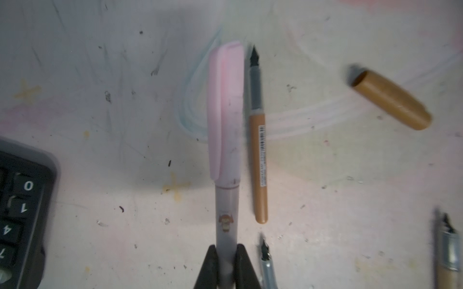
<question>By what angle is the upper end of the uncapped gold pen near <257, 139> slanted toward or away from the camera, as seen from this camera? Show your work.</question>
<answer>Ends: upper <253, 46>; lower <261, 224>
Axis, lower to upper (right, down, forward): [-0.07, -1.00, -0.07]
Result: toward the camera by 3 degrees</answer>
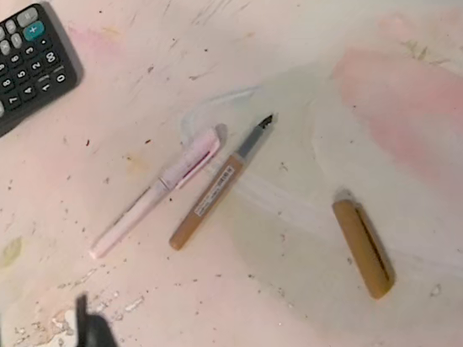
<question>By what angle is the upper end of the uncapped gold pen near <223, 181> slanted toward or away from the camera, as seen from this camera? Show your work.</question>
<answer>Ends: upper <273, 113>; lower <172, 248>
Axis, lower to upper (right, down, forward): [0.61, -0.77, 0.16]
Result: away from the camera by 8 degrees</answer>
